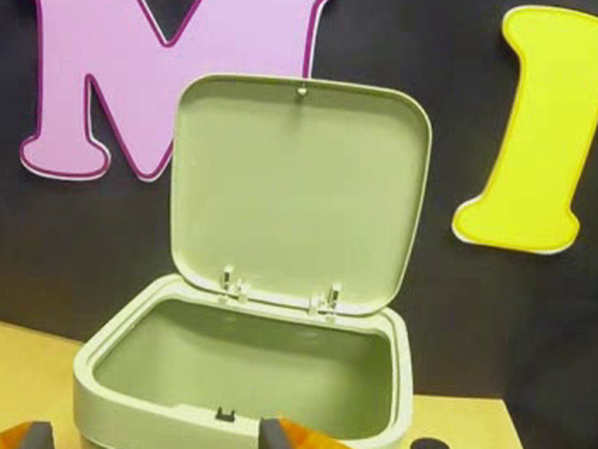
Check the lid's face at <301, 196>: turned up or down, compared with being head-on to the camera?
Down
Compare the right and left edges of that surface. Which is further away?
Left
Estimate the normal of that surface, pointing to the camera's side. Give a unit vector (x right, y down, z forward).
[-0.15, 0.33, -0.93]
